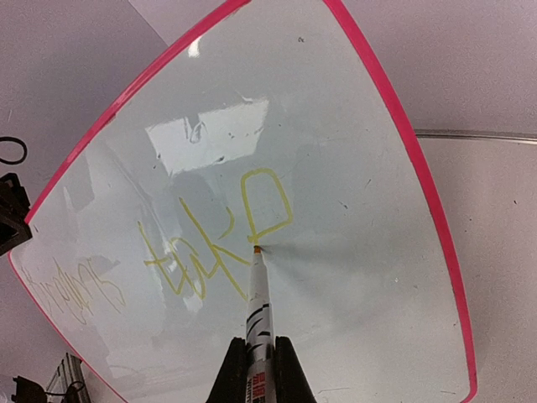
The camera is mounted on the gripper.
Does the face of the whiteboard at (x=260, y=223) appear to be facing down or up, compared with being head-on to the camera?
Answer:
down
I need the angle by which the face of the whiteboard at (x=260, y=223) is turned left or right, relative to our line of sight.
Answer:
19° left
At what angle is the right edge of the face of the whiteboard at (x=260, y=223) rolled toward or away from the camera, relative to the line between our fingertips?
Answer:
17° toward
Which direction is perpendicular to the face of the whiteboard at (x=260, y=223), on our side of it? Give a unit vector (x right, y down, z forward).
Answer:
[-0.27, 0.37, -0.89]
